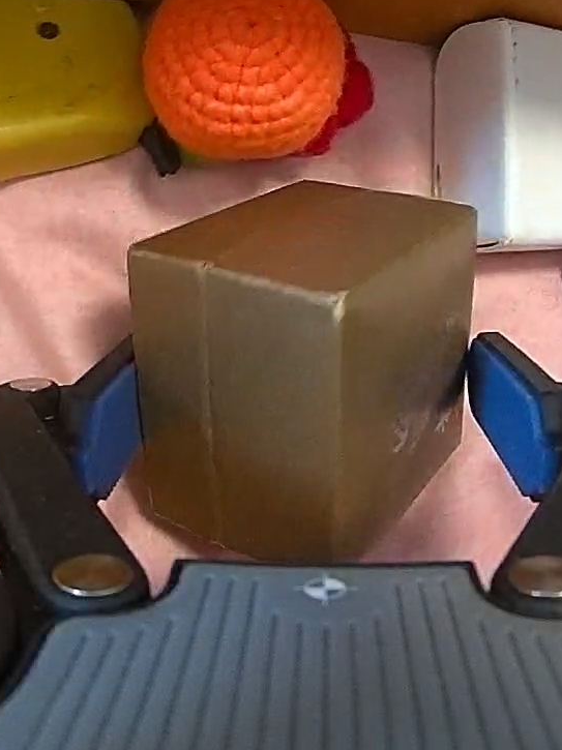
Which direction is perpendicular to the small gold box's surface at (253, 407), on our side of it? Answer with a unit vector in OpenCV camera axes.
(-0.49, 0.40, -0.78)
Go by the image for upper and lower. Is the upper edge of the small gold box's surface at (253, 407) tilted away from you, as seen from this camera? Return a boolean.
false
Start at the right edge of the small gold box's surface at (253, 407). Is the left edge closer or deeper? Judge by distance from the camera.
deeper
